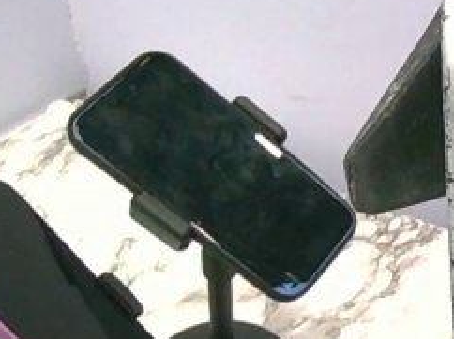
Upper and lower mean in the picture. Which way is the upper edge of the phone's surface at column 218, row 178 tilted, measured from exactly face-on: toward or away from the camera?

Away.

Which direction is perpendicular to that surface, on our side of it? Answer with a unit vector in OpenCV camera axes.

[0.16, -0.32, -0.93]

